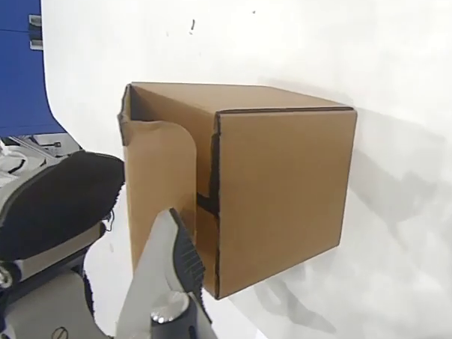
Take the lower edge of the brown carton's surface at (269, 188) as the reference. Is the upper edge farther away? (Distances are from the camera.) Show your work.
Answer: Normal (right, down, forward): [0.51, 0.28, -0.81]
Result: nope
